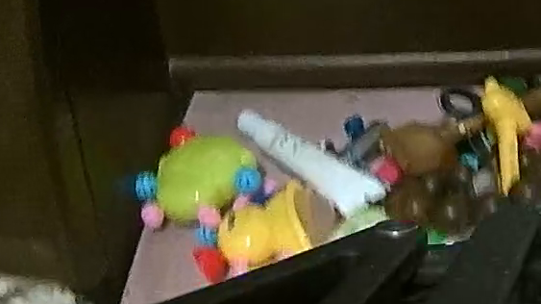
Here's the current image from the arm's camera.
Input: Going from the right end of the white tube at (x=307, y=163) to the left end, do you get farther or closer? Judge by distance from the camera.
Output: farther
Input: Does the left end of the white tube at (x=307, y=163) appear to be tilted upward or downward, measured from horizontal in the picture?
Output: upward
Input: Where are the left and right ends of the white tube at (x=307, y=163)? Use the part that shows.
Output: (x=238, y=116) and (x=378, y=208)
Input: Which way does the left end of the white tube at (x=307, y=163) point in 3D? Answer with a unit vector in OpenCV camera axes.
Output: [-0.55, -0.36, 0.75]
